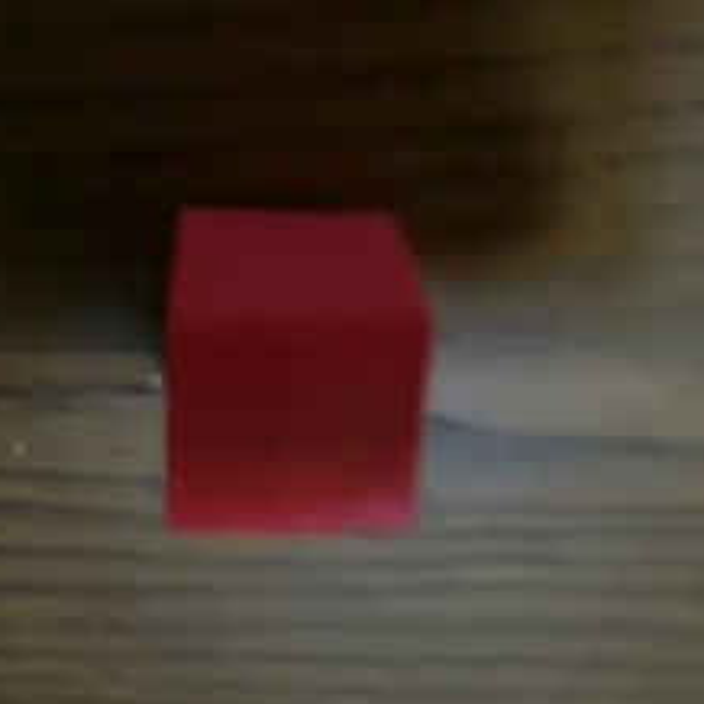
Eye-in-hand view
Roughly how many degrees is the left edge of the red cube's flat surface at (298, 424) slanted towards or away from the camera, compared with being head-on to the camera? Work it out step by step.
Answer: Normal (right, down, forward): (0.15, 0.43, -0.89)
Result: towards by 7°
